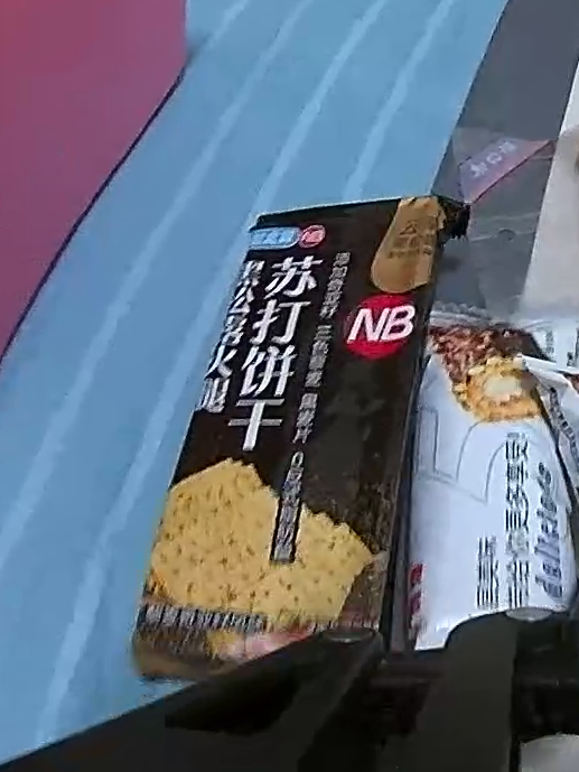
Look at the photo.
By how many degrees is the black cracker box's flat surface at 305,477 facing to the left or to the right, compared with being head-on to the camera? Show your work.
Normal (right, down, forward): (-0.30, -0.61, -0.73)
Result: 20° to the left.
